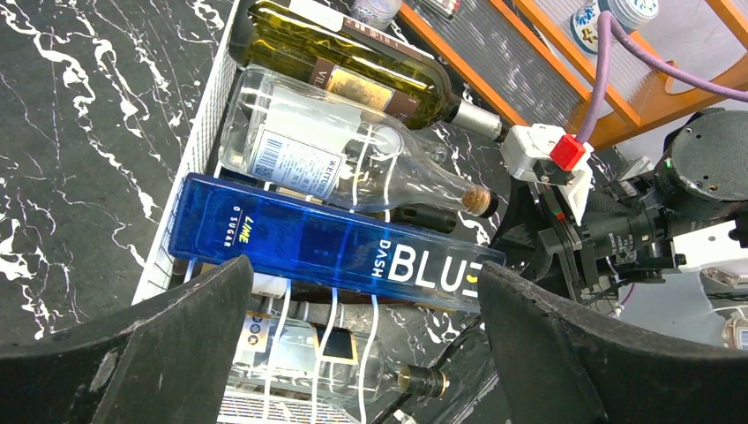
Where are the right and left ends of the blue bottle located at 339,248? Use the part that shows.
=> 499,288 and 173,207
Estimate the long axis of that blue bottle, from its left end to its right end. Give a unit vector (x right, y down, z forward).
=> [0.90, 0.26, 0.35]
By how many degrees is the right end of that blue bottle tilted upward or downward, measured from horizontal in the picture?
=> Downward by 14 degrees.
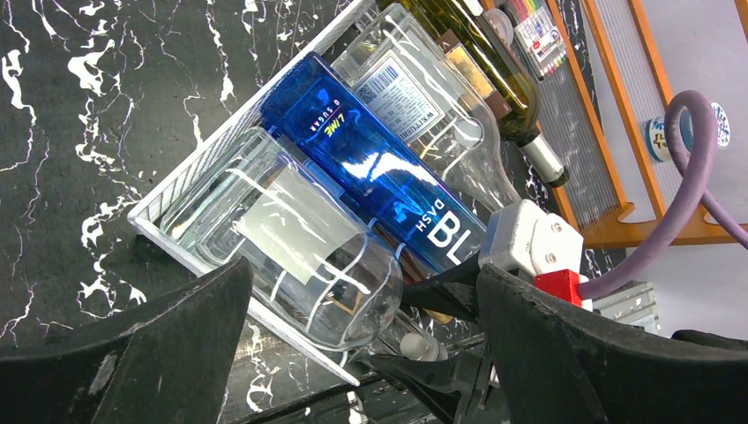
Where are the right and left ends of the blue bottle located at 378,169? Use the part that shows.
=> 470,259 and 283,76
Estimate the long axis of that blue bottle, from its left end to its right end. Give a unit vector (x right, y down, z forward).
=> [0.70, 0.64, 0.31]
